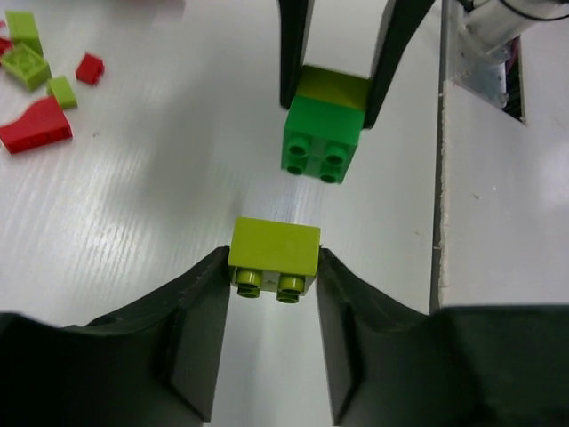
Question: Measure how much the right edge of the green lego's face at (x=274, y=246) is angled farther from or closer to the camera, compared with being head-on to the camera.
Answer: 2° farther

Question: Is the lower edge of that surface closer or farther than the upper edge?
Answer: Closer

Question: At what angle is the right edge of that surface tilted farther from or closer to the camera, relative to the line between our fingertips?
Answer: 4° farther

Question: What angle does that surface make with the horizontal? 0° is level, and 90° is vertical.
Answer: 21°

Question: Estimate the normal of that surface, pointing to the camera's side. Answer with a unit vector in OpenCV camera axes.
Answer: [0.06, -0.35, -0.93]

